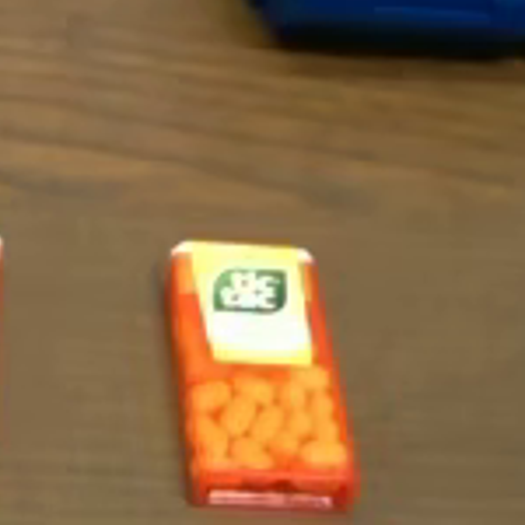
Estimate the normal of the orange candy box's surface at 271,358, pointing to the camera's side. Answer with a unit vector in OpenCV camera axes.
[0.19, -0.60, -0.78]
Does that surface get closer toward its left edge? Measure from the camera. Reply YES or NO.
YES
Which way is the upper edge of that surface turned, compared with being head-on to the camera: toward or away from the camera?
Away.
